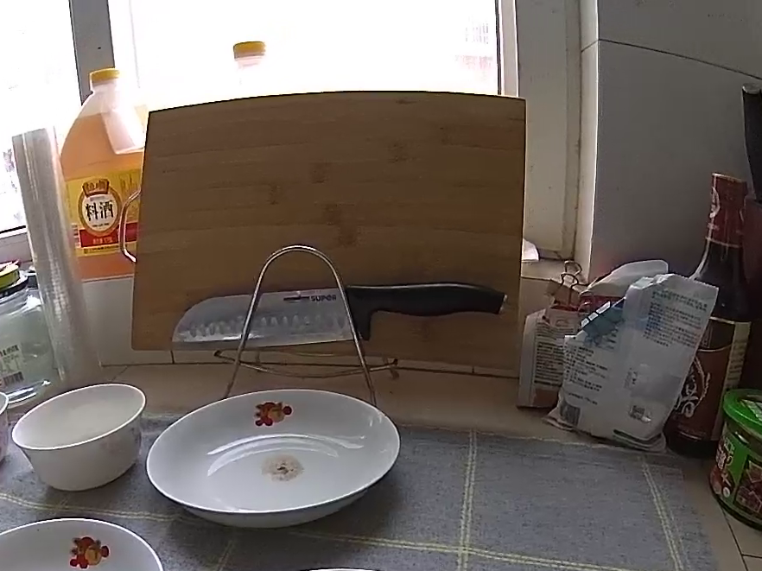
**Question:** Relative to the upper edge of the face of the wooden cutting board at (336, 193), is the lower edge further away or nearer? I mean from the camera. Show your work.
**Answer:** Normal (right, down, forward): (-0.15, -0.13, -0.98)
Result: Nearer.

